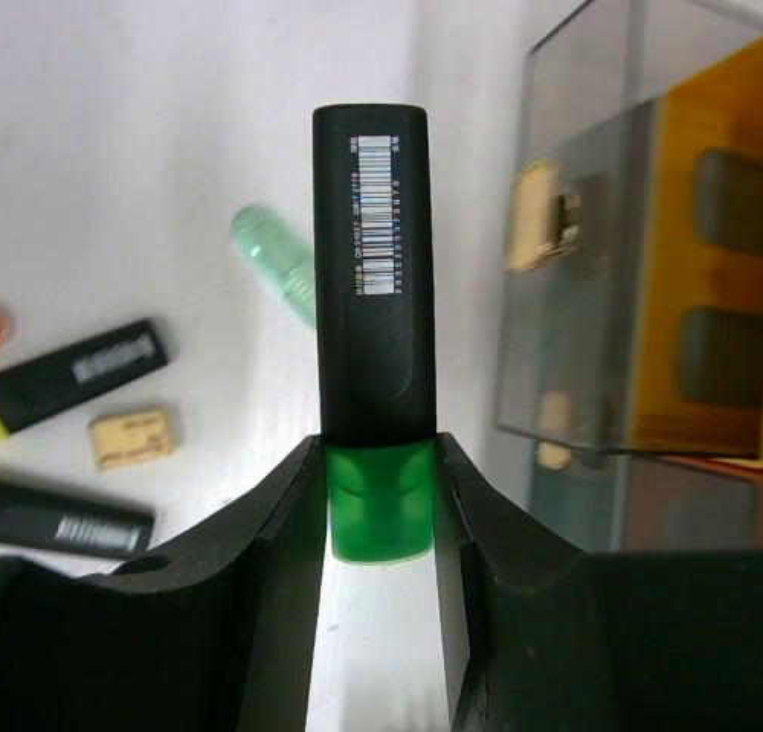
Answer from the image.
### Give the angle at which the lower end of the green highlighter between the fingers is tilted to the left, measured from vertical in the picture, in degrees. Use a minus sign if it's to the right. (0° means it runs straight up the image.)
-1

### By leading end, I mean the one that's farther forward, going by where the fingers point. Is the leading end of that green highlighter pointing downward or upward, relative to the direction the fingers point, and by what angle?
51° up

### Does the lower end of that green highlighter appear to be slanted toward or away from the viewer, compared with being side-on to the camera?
away

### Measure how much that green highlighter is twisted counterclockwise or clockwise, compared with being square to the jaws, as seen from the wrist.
0°

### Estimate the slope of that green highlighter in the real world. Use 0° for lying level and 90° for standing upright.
8°

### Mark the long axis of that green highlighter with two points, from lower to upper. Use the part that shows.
(382,561) and (374,105)

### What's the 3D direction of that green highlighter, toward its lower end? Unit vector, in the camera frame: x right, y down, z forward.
x=0.02, y=0.98, z=0.18

